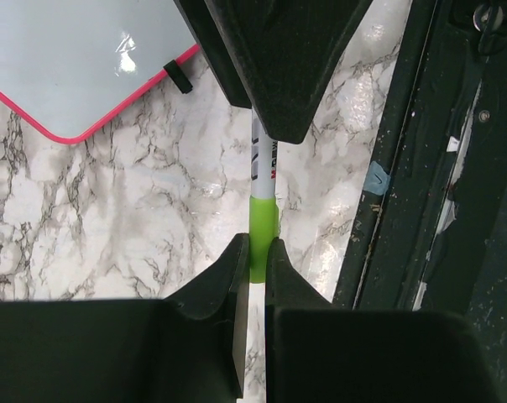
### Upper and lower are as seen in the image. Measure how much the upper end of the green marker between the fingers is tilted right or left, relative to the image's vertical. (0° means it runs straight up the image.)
right by 2 deg

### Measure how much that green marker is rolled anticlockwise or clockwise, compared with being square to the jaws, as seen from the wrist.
clockwise by 3 deg

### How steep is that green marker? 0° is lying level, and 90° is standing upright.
16 deg

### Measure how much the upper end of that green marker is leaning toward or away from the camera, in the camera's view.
toward by 23 deg

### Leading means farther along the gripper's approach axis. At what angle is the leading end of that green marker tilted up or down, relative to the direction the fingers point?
up by 63 deg

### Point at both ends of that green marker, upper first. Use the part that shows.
(265, 109) and (260, 282)

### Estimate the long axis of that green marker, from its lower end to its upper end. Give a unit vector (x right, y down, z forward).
x=0.02, y=-0.92, z=-0.39

